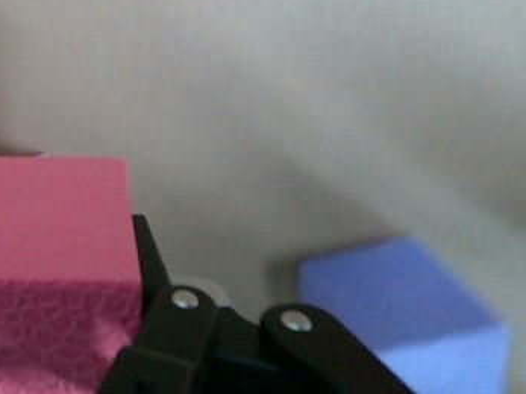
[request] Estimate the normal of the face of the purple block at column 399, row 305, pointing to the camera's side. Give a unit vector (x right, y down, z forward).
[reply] [-0.07, -0.81, -0.59]
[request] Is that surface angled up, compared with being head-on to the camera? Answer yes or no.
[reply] yes
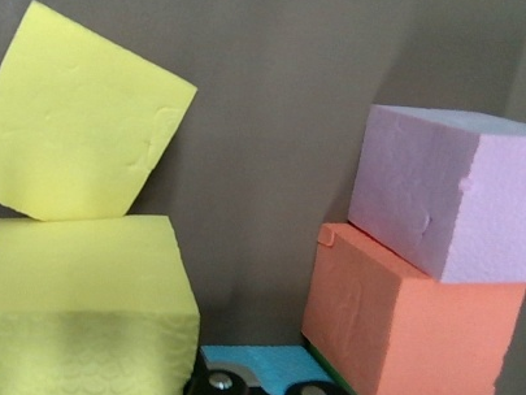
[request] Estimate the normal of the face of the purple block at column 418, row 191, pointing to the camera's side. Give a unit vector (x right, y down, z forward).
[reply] [-0.90, -0.04, -0.44]
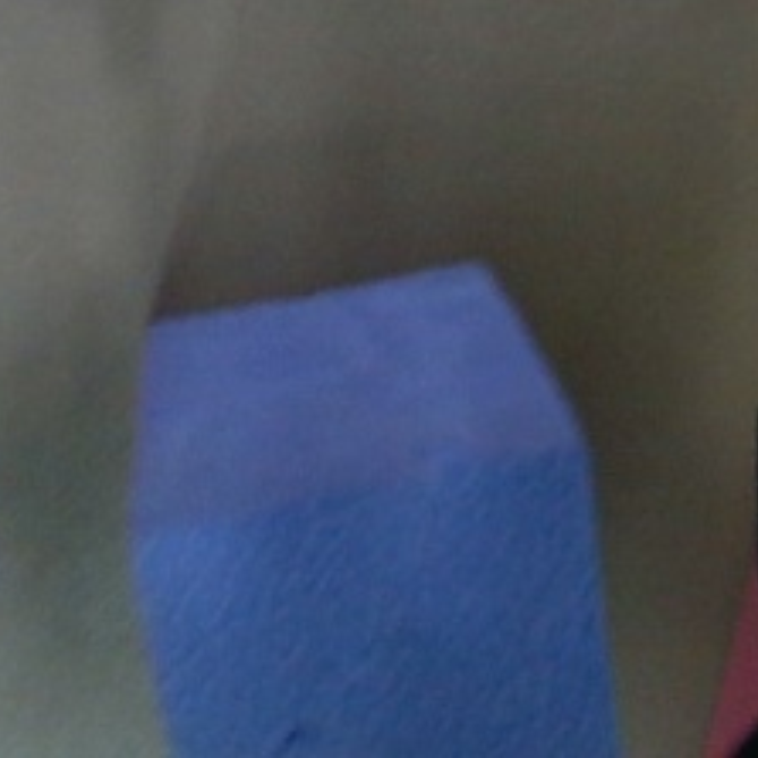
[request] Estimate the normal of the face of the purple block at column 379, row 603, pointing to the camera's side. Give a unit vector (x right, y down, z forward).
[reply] [0.16, 0.44, -0.89]
